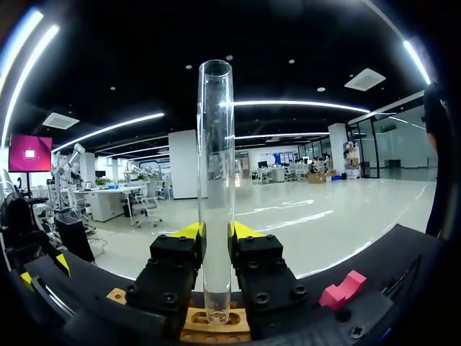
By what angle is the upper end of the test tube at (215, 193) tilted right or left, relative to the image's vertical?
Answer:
0°.
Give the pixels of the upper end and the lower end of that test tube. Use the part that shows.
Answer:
(217, 60) and (217, 324)
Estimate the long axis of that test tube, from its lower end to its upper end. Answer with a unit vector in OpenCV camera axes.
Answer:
(0.00, -1.00, 0.03)
